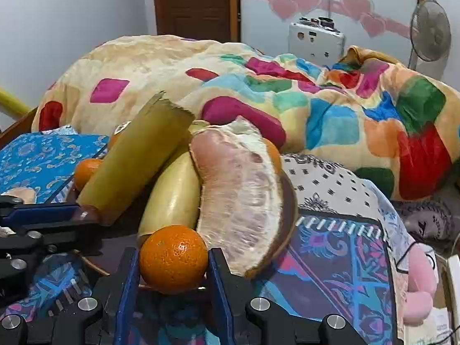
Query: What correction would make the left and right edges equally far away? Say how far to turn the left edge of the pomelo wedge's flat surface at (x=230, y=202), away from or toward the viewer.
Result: Turn it 23° toward the viewer.
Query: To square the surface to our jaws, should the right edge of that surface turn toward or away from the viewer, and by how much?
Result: Turn it 32° away from the viewer.
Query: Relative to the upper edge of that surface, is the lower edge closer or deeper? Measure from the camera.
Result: Closer.
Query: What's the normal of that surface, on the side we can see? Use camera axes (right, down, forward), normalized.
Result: (-0.36, -0.53, -0.77)
